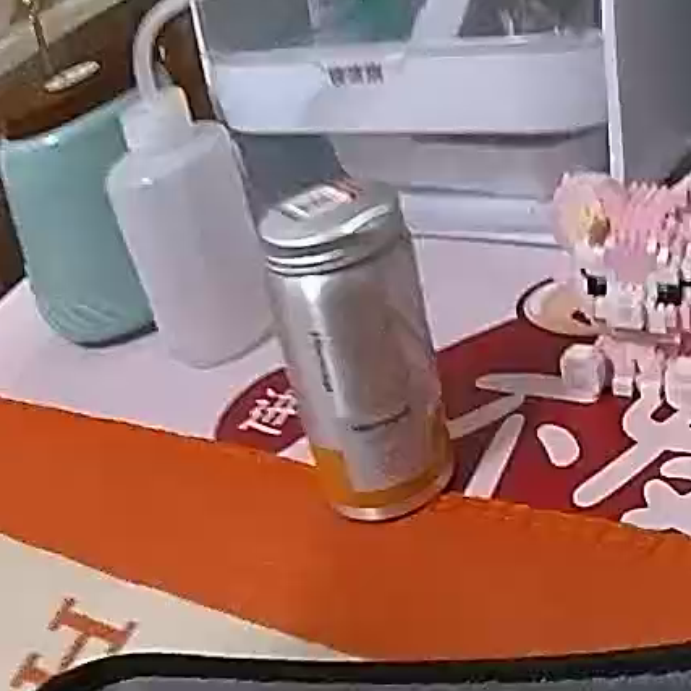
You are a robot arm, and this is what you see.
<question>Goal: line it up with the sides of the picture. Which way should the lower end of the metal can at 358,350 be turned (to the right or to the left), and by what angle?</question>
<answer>turn it to the left by 12°</answer>
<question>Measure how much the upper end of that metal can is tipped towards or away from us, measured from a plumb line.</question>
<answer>away from us by 7°</answer>
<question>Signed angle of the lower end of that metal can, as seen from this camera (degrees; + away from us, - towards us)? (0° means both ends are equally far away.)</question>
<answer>26</answer>
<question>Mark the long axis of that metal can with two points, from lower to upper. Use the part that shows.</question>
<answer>398,517 and 326,182</answer>
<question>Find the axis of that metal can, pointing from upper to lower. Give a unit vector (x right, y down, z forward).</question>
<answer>[0.22, 0.88, 0.41]</answer>
